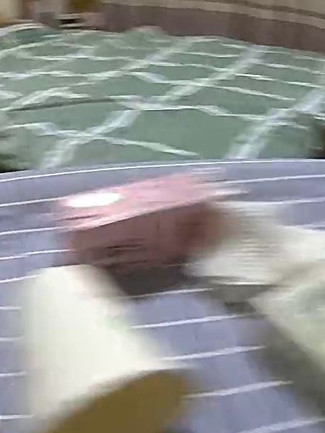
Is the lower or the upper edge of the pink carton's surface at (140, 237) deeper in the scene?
The lower edge.
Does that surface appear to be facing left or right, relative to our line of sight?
Right.
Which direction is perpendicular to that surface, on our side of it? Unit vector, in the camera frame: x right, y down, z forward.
[0.41, 0.49, -0.76]
